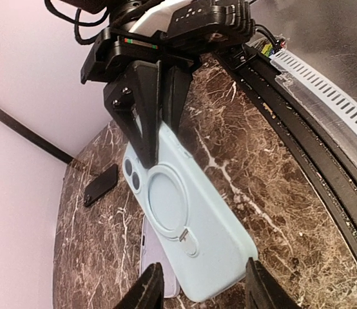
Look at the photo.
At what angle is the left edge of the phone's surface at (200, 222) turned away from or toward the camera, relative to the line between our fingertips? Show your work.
Normal (right, down, forward): x=-0.79, y=-0.02, z=-0.61
Line between the fingertips: x=0.99, y=-0.02, z=-0.11
Result: 46 degrees away from the camera
